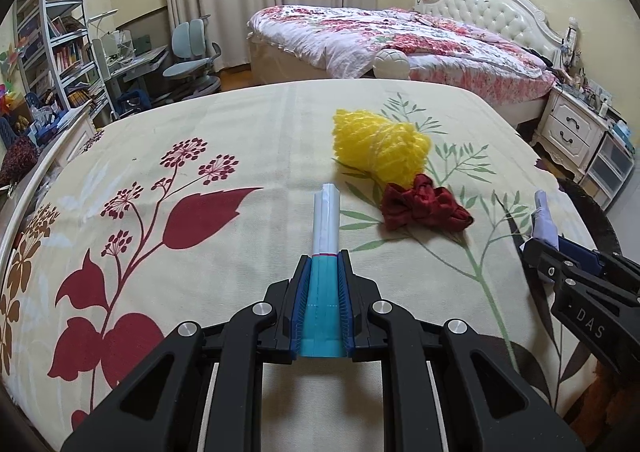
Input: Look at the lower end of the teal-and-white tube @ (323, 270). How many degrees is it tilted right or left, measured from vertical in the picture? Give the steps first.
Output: Ends: lower (319, 357); upper (328, 183)
Result: left by 3°
